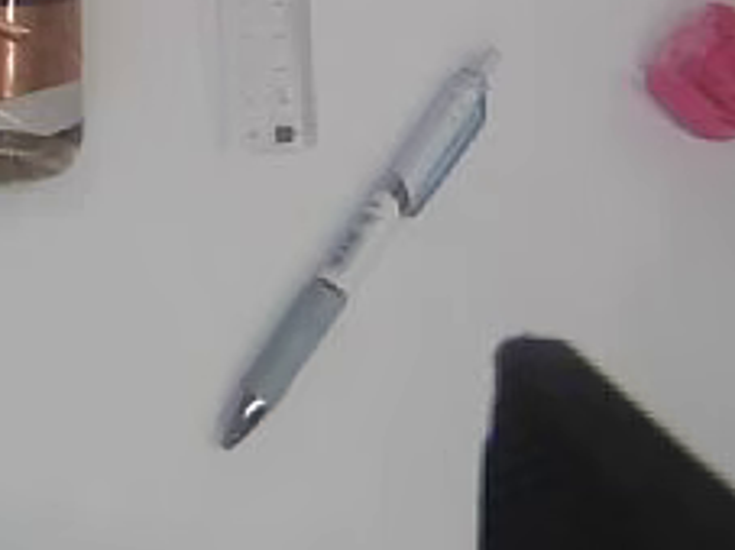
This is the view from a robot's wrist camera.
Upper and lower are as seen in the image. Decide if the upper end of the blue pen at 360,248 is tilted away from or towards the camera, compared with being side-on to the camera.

Away.

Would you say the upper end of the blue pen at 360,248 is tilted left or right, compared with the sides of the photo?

Right.

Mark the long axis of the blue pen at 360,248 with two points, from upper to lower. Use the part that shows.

499,56 and 221,443

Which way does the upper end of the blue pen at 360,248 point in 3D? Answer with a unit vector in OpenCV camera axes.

x=0.55, y=-0.77, z=0.32

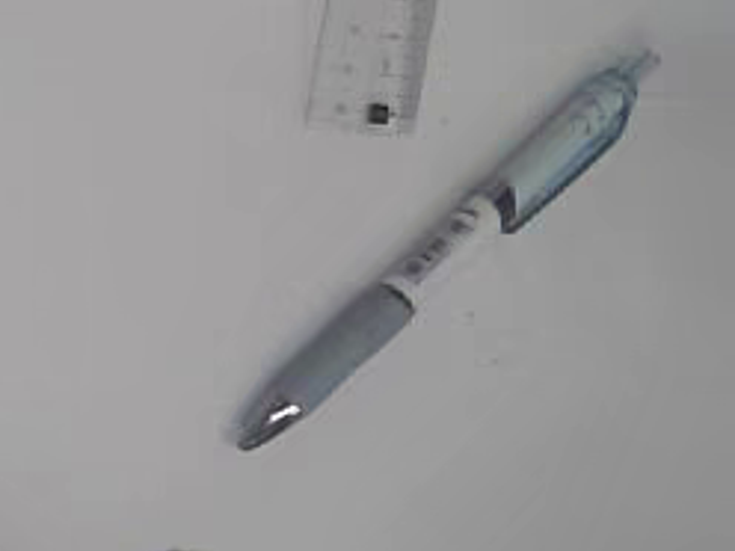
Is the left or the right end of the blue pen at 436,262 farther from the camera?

The right end.

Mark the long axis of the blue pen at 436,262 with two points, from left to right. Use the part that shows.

237,441 and 659,60

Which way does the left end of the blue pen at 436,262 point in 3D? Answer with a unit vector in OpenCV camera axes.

x=-0.67, y=0.65, z=-0.35

